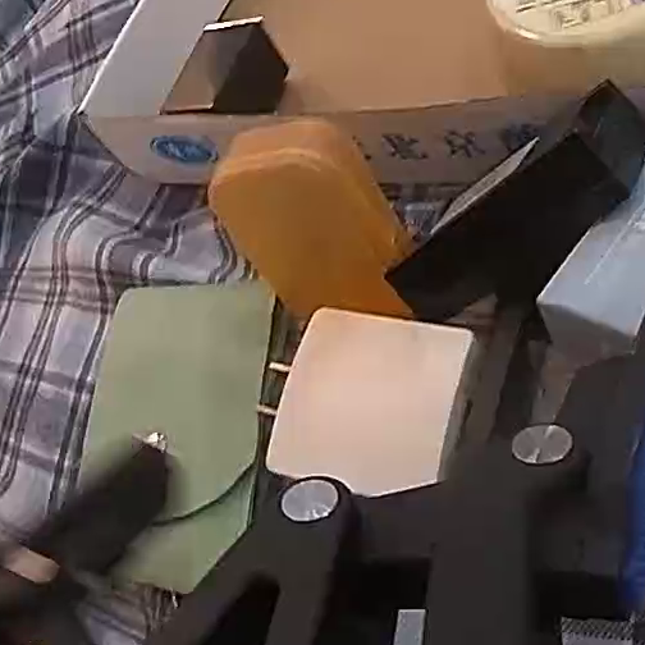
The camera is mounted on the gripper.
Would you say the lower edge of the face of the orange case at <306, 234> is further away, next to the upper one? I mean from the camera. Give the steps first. Normal (right, down, forward): x=-0.27, y=0.75, z=-0.60
Result: Yes.
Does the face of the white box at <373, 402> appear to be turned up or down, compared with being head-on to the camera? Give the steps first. Normal (right, down, forward): x=-0.52, y=-0.44, z=-0.73
Result: Up.
